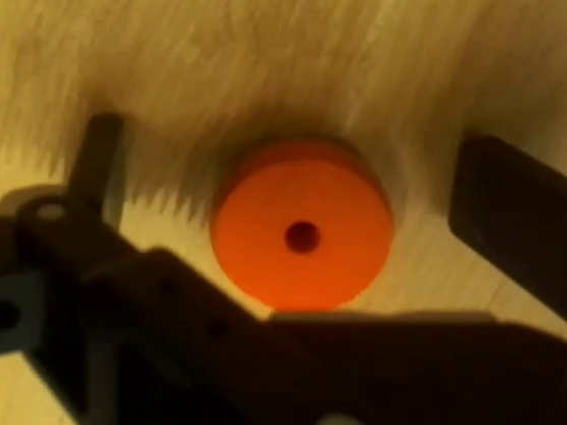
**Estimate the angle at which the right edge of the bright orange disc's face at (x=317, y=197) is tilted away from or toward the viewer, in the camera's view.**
away from the viewer by 7 deg

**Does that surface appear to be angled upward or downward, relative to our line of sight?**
downward

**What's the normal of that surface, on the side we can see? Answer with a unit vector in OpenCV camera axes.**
(0.07, 0.47, -0.88)

